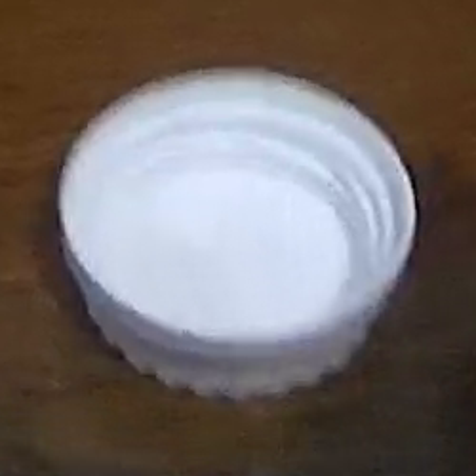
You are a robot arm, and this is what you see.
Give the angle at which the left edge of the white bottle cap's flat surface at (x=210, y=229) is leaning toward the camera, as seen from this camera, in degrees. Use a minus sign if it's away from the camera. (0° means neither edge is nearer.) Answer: 8
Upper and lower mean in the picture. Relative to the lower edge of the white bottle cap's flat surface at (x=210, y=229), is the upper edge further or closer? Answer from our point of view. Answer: Further
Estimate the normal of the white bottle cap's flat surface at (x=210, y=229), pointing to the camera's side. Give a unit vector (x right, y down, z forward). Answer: [0.14, -0.53, -0.84]
